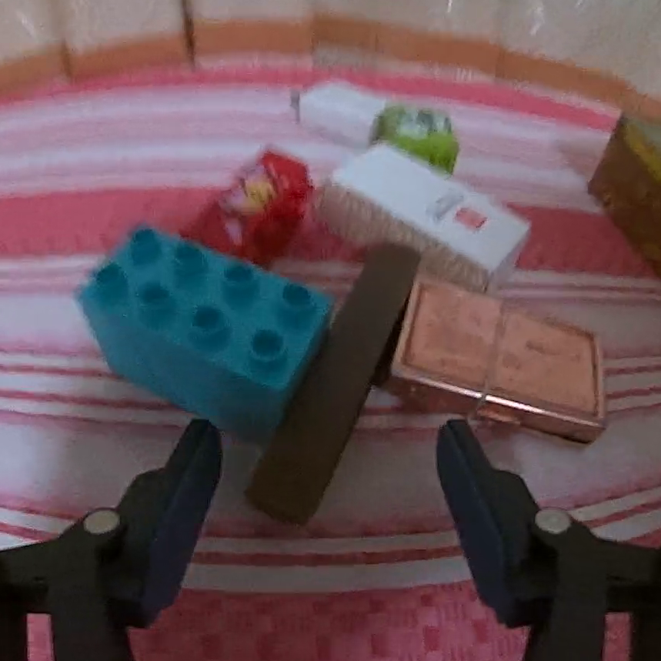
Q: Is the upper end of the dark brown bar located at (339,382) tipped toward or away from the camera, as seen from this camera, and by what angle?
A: away from the camera by 35°
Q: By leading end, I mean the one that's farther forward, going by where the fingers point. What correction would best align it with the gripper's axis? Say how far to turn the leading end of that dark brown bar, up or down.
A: turn it down by 33°
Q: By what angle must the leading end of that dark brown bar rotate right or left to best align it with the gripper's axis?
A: turn it left by 27°
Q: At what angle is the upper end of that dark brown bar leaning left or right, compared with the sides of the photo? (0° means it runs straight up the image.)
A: right by 26°
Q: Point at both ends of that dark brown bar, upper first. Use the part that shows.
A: (403,246) and (272,516)
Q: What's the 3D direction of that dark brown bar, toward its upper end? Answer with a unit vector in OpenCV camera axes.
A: [0.38, -0.71, 0.59]
